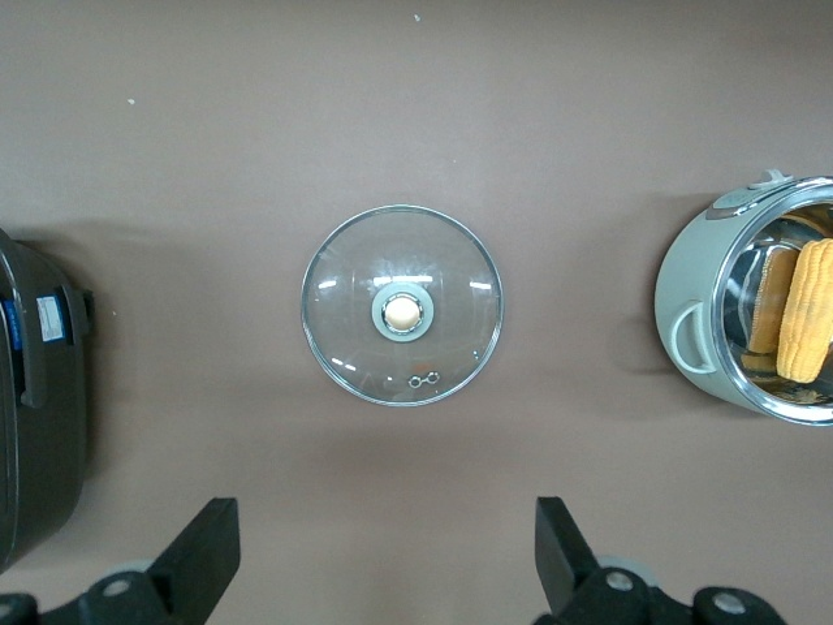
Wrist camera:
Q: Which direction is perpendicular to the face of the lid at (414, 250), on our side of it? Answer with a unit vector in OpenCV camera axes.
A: (0.01, 0.09, -1.00)
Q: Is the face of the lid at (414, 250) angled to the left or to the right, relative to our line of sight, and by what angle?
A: right by 1 degree
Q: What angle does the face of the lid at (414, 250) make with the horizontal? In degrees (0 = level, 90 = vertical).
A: 0 degrees
